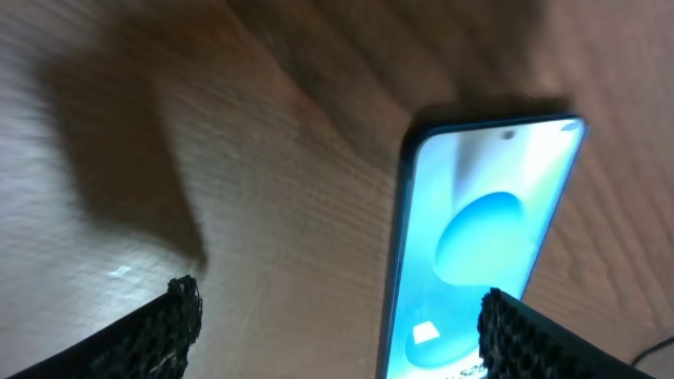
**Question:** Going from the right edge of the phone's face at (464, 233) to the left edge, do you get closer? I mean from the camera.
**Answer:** yep

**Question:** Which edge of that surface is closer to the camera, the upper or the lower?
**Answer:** upper

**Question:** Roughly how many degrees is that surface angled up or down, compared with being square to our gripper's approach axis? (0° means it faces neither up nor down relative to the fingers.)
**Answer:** 2° down

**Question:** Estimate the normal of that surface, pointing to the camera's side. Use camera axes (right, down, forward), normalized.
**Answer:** [0.30, 0.45, -0.84]

